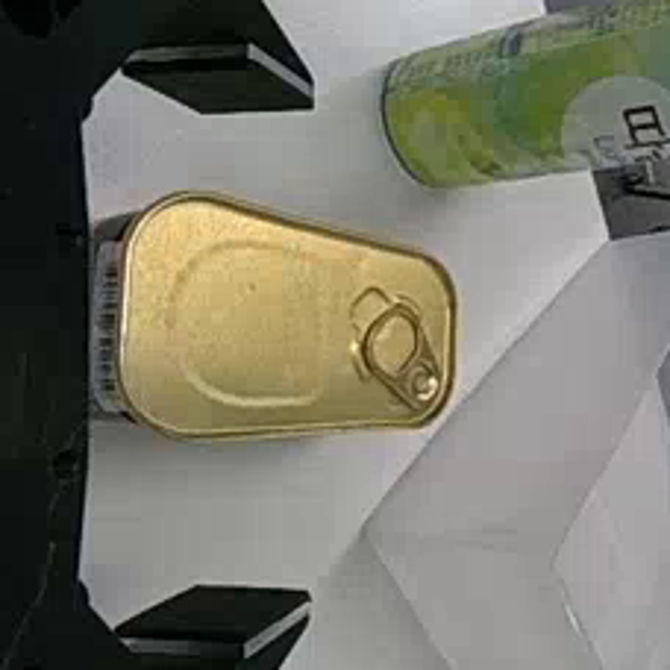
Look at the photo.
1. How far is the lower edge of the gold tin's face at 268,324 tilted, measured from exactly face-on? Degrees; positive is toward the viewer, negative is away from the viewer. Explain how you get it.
Normal (right, down, forward): x=0.63, y=-0.01, z=-0.78
Result: 1
